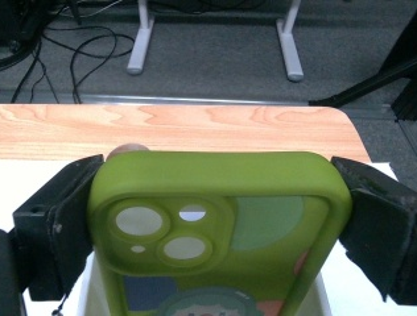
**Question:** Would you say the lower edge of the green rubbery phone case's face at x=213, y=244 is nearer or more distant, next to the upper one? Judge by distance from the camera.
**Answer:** More distant

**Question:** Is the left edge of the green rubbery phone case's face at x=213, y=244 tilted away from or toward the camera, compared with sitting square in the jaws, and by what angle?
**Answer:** 3 degrees toward

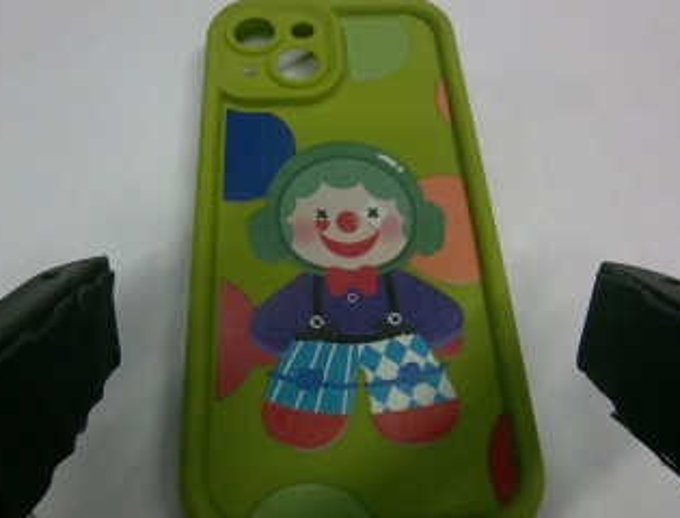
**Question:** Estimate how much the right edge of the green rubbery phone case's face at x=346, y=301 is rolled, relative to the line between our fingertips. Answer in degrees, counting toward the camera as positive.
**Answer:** 0

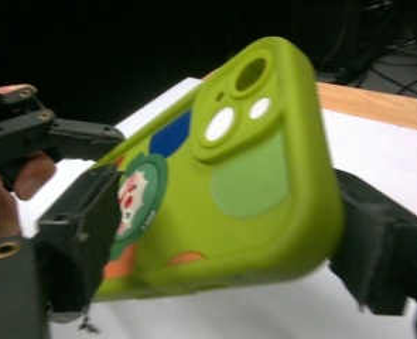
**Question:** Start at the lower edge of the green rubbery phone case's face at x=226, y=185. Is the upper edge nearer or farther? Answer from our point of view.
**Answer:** Farther

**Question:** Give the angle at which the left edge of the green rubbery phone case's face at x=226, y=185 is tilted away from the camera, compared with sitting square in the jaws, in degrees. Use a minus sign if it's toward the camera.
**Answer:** 49

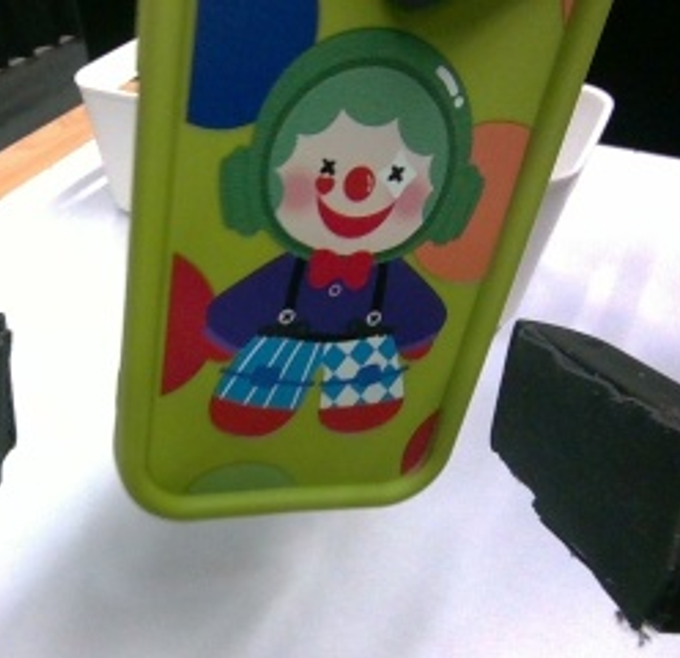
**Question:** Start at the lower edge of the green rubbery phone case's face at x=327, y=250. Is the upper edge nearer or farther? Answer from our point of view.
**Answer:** Nearer

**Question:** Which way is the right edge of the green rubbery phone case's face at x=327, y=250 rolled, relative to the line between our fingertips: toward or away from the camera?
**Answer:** Away

